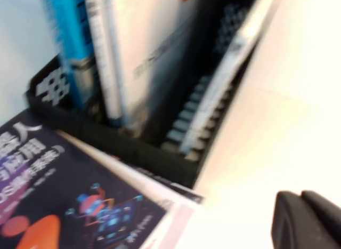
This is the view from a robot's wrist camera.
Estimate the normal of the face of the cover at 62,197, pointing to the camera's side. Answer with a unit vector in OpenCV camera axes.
x=0.11, y=-0.61, z=-0.79
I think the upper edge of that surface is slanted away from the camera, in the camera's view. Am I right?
Yes.
